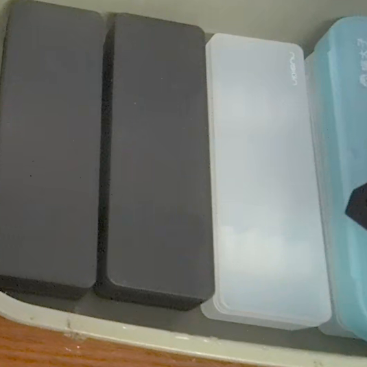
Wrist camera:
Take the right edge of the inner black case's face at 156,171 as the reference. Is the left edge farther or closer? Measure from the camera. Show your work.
Normal (right, down, forward): (0.44, -0.42, -0.80)
Result: Closer.
